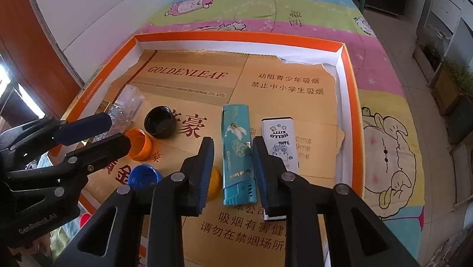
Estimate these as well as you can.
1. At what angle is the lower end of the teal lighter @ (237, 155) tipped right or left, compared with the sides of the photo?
Right by 3°
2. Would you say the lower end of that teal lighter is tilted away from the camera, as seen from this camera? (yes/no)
No
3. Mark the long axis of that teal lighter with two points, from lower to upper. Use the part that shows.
(240, 205) and (235, 104)
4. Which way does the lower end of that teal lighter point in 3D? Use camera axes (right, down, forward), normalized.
(0.04, 0.90, -0.44)
